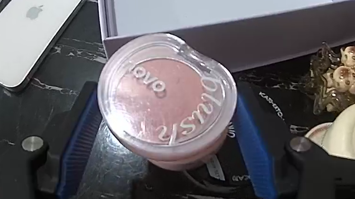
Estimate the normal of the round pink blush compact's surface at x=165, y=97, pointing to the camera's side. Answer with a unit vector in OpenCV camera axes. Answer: [0.05, -0.42, -0.91]
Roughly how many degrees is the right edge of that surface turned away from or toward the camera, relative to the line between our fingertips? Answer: Away by 1°.
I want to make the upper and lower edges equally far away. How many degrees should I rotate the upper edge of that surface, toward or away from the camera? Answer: Turn it toward the camera by 25°.
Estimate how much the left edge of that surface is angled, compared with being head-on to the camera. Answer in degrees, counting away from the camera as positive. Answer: -1
